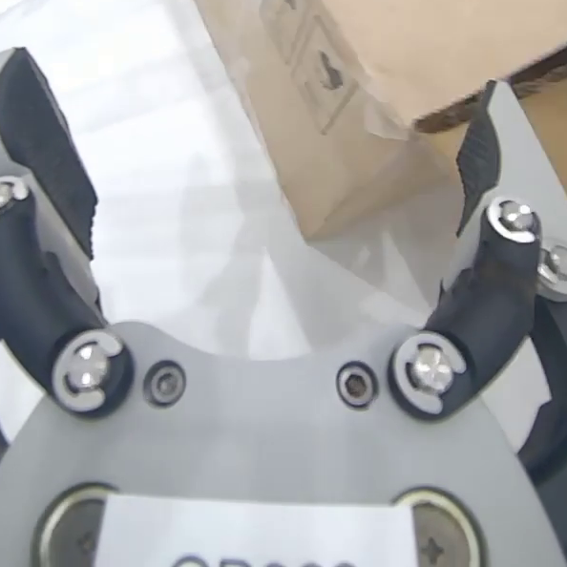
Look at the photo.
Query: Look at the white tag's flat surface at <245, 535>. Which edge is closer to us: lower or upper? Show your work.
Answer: Normal (right, down, forward): (0.01, -0.50, -0.86)
Result: Lower
